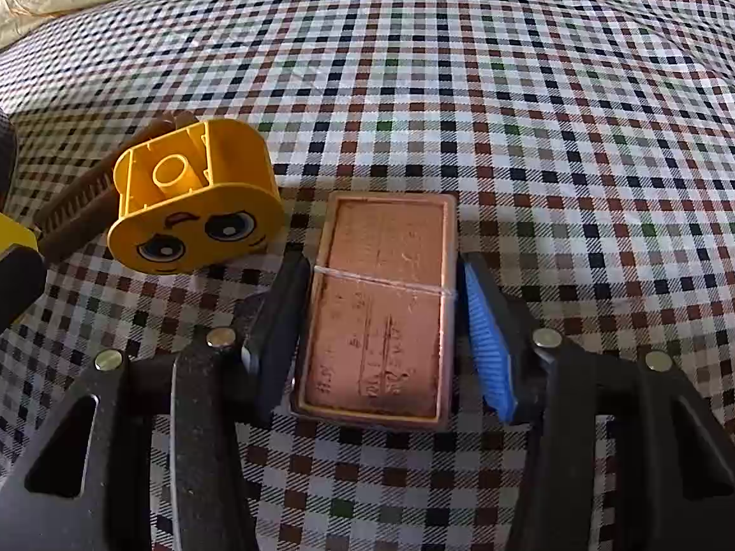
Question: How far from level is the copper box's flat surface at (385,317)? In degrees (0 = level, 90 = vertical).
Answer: 1°

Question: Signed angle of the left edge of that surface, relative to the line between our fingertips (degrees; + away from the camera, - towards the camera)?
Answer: 3

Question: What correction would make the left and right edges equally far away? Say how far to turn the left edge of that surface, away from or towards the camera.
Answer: turn it towards the camera by 2°

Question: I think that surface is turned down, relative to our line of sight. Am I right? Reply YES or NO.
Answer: NO

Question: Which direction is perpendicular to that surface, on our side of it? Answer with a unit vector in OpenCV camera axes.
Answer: (-0.08, -0.38, -0.92)

